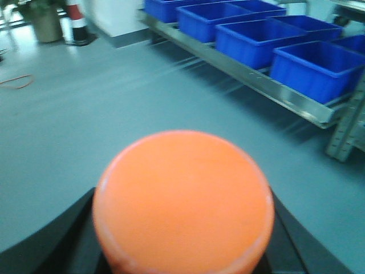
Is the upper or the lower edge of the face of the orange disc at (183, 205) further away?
the upper edge

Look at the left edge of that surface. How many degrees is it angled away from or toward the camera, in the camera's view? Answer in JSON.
{"direction": "toward", "degrees": 1}

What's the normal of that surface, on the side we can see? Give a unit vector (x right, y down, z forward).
x=0.01, y=-0.69, z=-0.72

